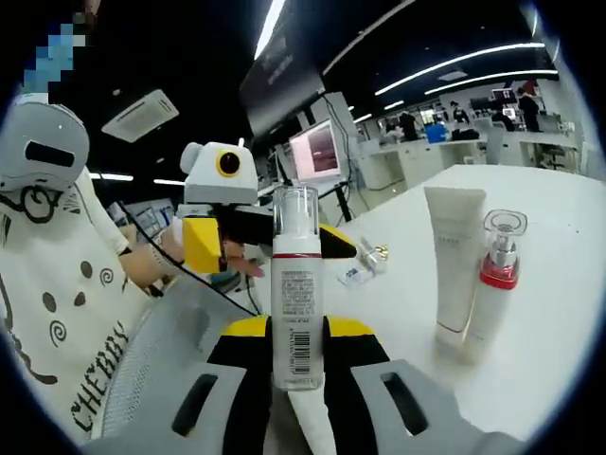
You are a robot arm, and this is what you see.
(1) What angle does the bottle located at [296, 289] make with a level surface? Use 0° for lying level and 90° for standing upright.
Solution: 52 deg.
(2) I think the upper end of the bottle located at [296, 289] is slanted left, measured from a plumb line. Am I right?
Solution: No.
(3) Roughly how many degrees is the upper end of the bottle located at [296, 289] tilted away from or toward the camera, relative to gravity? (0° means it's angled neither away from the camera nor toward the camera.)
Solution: Away by 30 deg.
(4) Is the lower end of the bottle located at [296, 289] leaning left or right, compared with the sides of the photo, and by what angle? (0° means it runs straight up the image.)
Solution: 0 deg.
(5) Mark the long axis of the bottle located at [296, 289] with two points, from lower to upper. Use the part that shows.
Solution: [297, 390] and [297, 187]
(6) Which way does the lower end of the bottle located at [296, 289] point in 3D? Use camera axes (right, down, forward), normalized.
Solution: (0.00, 0.96, -0.27)
